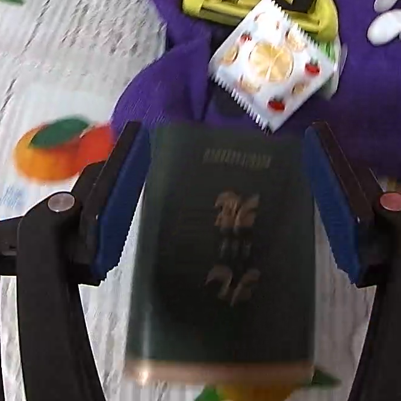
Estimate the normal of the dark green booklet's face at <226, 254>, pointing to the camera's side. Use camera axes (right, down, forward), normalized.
x=0.13, y=-0.22, z=-0.97
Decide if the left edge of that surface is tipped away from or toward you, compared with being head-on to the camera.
toward
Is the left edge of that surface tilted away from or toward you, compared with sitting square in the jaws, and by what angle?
10° toward
